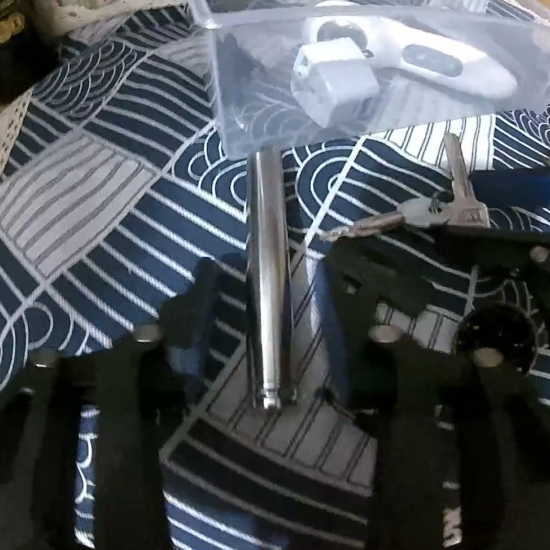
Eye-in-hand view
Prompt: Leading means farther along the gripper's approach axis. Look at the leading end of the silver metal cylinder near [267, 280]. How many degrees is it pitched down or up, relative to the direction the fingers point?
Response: up by 39 deg

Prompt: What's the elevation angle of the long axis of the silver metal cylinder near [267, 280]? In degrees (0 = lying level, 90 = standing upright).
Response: 4 deg

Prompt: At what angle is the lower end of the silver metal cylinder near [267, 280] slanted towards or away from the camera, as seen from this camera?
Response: towards the camera by 23 deg

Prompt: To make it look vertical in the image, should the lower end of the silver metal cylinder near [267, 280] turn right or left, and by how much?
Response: turn it left by 1 deg

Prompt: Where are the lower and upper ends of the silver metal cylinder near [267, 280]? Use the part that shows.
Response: [269, 410] and [266, 148]

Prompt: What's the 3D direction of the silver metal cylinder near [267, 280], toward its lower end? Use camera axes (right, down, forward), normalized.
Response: [0.02, 0.94, -0.35]

